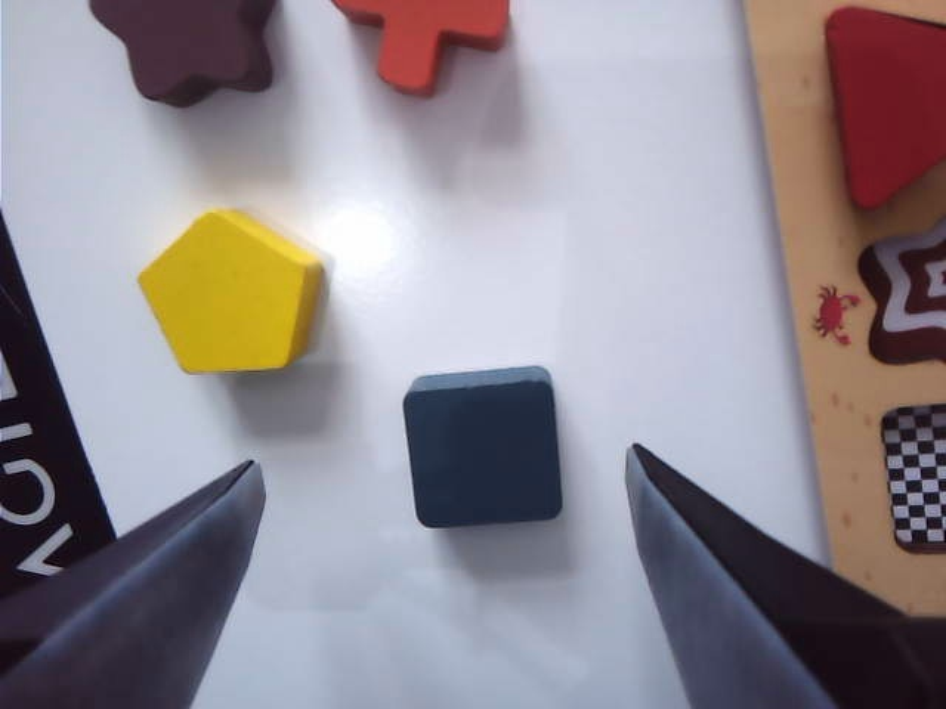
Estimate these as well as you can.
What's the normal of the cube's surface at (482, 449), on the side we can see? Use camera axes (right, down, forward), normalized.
x=-0.05, y=0.26, z=-0.96
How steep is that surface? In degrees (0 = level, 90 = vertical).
2 deg
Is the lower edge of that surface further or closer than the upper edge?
further
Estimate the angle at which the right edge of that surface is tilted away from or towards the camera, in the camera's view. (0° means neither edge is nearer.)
2 deg towards the camera
